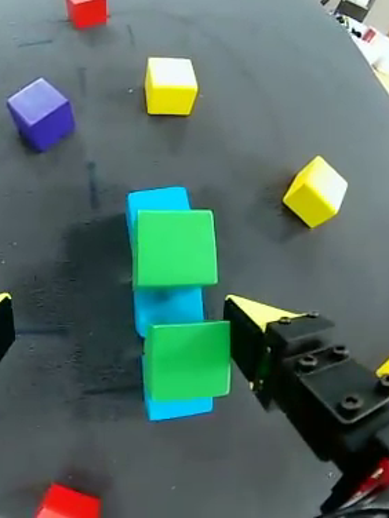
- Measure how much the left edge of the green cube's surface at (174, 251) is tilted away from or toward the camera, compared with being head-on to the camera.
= Toward by 11 deg.
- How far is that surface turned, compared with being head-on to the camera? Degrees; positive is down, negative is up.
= -13
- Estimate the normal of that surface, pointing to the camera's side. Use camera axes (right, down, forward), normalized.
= (0.24, -0.19, -0.95)
